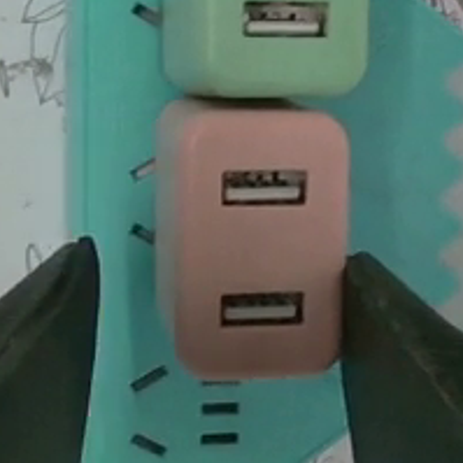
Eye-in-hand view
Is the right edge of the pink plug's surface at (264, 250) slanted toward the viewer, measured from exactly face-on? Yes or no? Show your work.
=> Normal (right, down, forward): x=0.15, y=0.18, z=-0.97
Result: No
